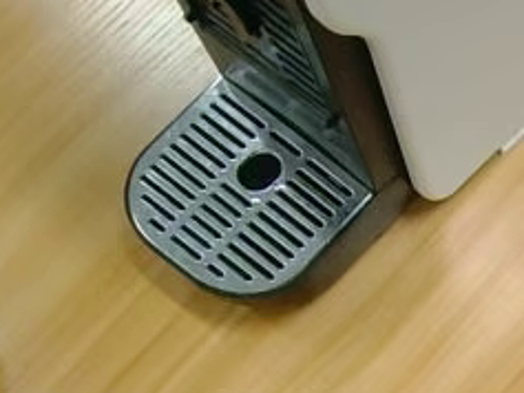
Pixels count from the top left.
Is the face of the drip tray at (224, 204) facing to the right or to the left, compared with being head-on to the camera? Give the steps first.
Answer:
Normal (right, down, forward): x=-0.31, y=-0.50, z=-0.81
Result: to the left
